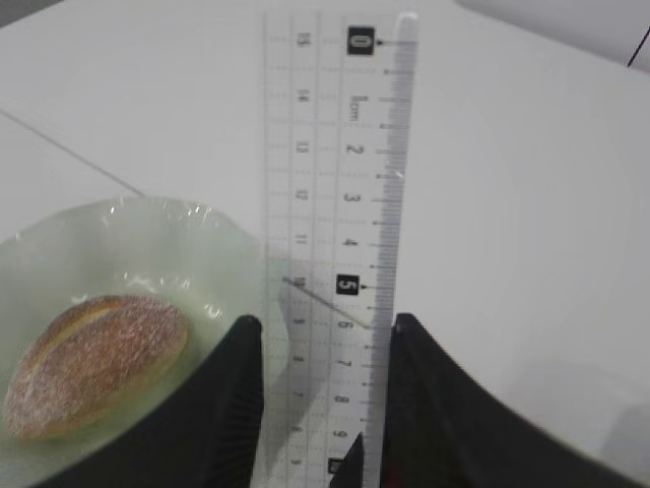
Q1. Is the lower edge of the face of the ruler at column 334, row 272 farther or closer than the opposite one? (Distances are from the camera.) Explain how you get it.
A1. Normal (right, down, forward): x=-0.17, y=0.31, z=-0.93
Result: farther

